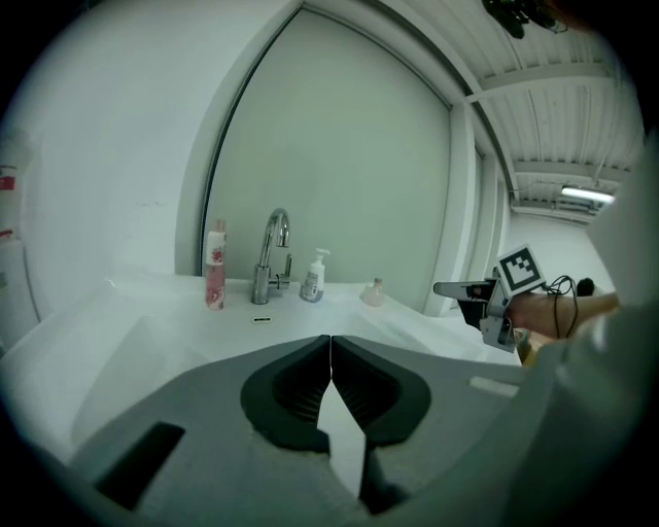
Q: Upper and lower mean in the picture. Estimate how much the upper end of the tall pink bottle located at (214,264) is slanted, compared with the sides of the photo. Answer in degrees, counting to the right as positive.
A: 1
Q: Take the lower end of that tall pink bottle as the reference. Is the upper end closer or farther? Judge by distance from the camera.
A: closer
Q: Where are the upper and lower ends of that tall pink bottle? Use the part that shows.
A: (217,220) and (215,309)
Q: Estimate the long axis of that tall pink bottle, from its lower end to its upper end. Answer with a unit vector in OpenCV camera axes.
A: (0.12, -0.99, -0.11)
